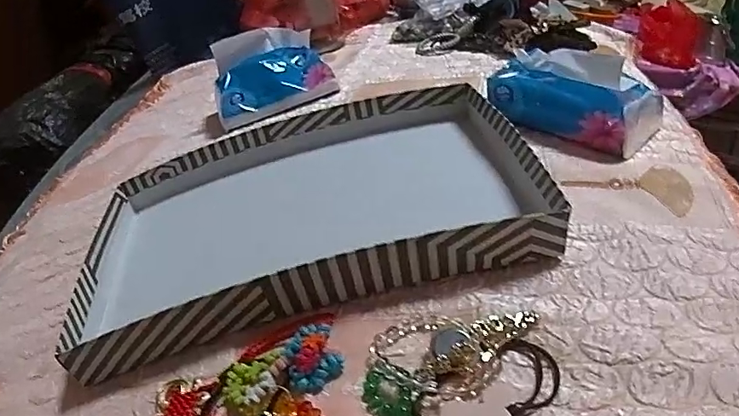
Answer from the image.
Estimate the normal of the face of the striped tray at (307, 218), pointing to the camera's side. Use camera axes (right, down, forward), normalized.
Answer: (-0.18, -0.81, -0.56)
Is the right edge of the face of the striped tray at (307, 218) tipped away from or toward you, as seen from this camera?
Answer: toward
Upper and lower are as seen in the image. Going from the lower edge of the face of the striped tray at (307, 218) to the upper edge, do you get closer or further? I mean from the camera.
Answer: further
